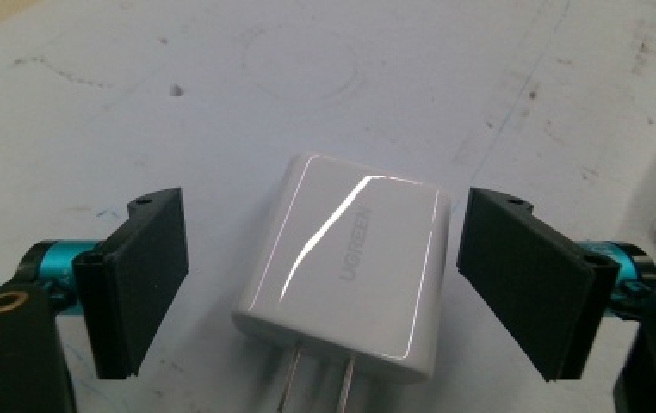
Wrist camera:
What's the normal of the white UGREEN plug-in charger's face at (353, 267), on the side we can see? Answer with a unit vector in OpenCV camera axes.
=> x=0.13, y=-0.50, z=-0.86
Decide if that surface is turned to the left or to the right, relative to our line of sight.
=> right
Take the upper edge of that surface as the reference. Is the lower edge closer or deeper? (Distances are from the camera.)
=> closer
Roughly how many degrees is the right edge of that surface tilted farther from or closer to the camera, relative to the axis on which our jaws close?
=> farther by 2°
